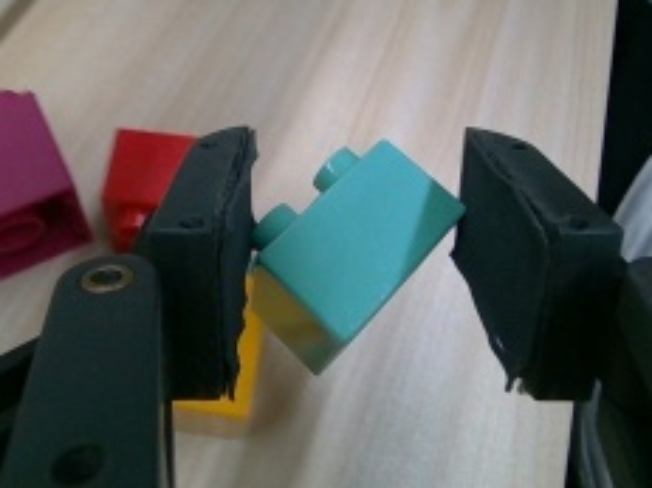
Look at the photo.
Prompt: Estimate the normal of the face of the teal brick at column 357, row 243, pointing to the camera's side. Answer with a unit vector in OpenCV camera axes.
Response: x=0.15, y=-0.32, z=-0.94

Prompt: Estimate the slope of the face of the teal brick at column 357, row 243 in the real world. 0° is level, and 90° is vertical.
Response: 5 degrees.

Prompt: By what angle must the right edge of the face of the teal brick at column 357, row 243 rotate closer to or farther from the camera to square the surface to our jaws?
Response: Turn it 7 degrees closer to the camera.

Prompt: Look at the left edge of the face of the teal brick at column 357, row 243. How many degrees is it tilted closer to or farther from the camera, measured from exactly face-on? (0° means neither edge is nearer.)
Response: 12 degrees closer.

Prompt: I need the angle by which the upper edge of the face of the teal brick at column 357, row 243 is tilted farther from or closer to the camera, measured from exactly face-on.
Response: 19 degrees farther.

